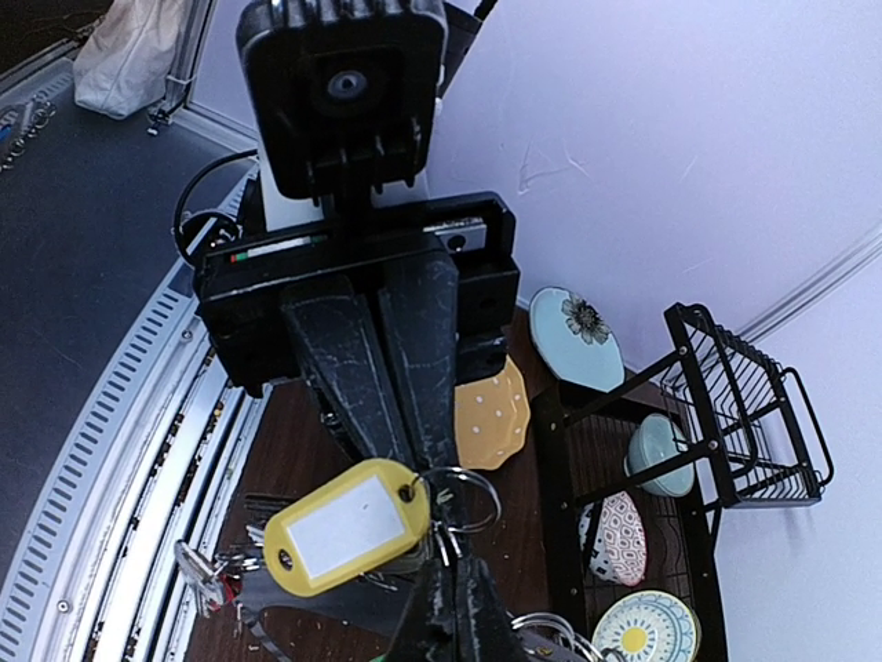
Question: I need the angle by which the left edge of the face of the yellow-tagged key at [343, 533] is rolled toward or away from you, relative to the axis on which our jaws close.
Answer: 10° away from me

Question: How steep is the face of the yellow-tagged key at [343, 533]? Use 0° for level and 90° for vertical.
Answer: 48°

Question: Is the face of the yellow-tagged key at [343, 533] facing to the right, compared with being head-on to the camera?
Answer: nope

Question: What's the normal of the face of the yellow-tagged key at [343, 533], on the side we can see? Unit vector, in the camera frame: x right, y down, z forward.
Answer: x=-0.20, y=-0.15, z=-0.97

